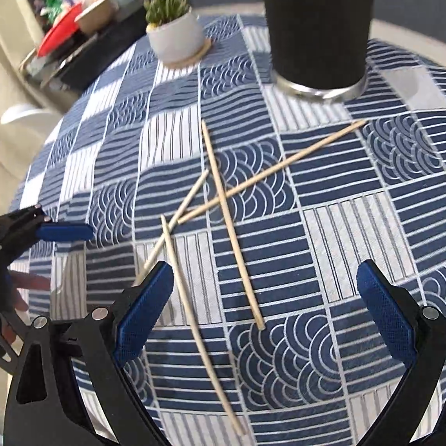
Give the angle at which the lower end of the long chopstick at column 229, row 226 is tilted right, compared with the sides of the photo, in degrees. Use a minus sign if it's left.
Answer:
16
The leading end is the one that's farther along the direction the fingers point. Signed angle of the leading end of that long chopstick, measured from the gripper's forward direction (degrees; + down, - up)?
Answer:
-49
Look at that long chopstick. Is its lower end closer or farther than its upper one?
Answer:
Closer
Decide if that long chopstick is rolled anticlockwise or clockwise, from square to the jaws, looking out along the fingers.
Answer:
Anticlockwise
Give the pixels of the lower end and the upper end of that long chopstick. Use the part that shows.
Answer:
column 262, row 330 and column 202, row 120
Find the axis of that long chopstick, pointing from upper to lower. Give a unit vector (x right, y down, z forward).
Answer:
[0.24, 0.90, -0.37]
